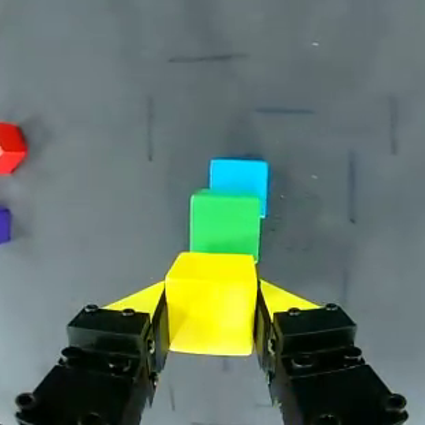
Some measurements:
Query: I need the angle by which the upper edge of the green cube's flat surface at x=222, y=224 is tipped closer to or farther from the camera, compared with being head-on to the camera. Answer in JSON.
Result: {"direction": "closer", "degrees": 11}
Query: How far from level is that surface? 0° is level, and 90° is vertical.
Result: 1 deg.
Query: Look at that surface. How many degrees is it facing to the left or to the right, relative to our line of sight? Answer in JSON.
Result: {"direction": "left", "degrees": 7}
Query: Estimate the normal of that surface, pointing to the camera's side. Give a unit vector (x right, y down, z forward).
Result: [-0.15, 0.15, -0.98]
